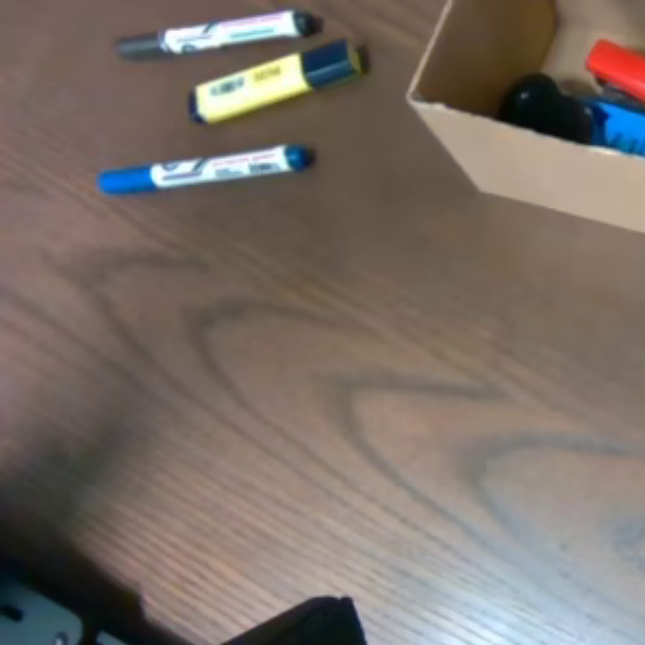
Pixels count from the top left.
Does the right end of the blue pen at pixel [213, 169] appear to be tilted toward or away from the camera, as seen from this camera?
toward the camera

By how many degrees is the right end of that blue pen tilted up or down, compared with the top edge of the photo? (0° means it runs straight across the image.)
8° up

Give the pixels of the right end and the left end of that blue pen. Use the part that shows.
[313, 155] and [98, 185]

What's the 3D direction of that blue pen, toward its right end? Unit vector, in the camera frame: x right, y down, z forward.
(0.84, -0.12, -0.52)

